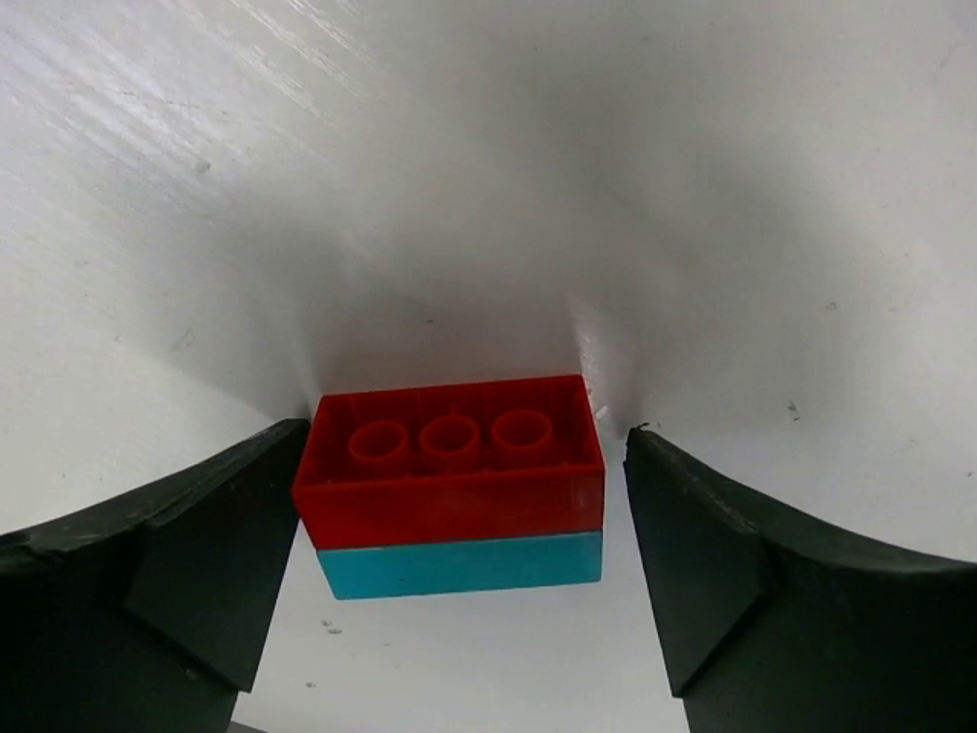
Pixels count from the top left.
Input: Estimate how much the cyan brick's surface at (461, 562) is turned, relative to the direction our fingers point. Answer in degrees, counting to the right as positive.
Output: 2
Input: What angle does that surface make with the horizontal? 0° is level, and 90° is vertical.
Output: 1 deg
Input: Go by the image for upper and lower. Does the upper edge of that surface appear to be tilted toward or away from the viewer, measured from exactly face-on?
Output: toward the viewer
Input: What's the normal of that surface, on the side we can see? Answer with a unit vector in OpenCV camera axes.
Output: (0.02, 0.58, -0.81)
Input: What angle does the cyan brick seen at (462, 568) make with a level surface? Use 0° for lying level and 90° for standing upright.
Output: 0 deg
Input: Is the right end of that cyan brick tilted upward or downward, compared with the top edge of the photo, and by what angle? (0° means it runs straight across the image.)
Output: 4 deg upward
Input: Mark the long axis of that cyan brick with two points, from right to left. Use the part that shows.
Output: (605, 558) and (316, 578)
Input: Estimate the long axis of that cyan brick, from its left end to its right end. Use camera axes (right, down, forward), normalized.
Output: (1.00, -0.08, -0.03)
